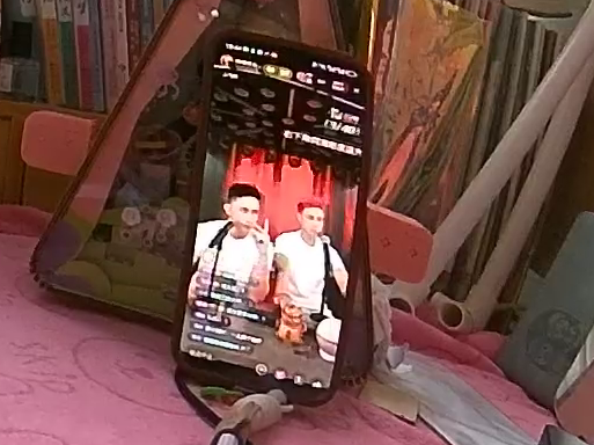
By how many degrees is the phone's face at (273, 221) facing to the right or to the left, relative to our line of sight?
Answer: to the right by 5 degrees
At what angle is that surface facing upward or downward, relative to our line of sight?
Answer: upward by 9 degrees
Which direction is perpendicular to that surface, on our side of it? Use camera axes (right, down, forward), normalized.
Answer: (0.12, -0.16, -0.98)
